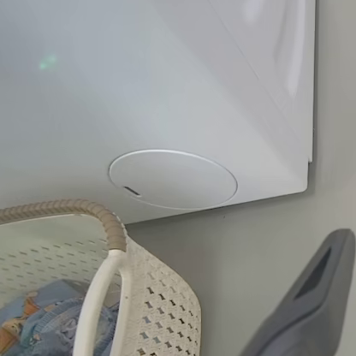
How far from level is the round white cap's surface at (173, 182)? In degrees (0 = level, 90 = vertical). 89°
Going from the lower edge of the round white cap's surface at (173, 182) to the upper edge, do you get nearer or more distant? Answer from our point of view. nearer
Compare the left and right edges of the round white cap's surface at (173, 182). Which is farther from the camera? left
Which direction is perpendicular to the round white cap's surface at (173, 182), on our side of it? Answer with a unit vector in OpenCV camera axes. (-0.16, 0.85, -0.50)
